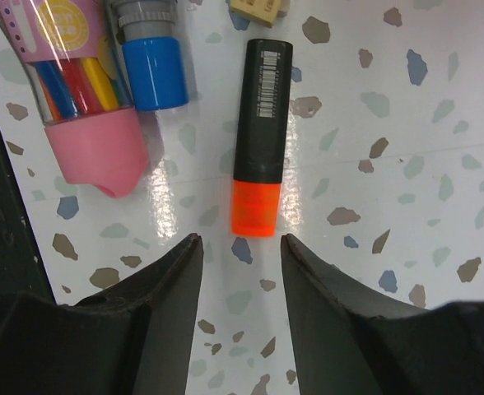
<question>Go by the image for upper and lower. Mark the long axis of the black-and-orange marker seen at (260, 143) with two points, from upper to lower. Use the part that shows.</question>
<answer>(269, 39) and (252, 236)</answer>
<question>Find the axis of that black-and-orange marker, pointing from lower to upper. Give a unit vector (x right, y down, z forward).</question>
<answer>(0.07, -0.97, -0.24)</answer>
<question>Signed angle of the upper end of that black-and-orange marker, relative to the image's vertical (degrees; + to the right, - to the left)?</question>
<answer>5</answer>
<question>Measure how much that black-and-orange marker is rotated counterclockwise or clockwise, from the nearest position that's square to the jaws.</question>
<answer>5 degrees CW</answer>
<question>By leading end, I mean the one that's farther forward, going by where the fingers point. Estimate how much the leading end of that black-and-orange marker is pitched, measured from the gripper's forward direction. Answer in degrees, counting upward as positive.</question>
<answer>54</answer>
